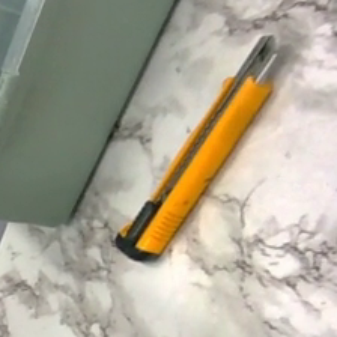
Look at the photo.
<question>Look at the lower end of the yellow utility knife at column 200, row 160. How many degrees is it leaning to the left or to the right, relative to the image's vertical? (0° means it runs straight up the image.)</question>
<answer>34 degrees to the left</answer>
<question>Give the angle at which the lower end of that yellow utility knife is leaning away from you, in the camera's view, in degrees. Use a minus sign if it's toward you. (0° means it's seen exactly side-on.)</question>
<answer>7</answer>
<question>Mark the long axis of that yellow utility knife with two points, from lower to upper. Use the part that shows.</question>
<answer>column 133, row 259 and column 282, row 40</answer>
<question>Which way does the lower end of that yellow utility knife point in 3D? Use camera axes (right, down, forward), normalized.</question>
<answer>x=-0.49, y=0.86, z=0.15</answer>
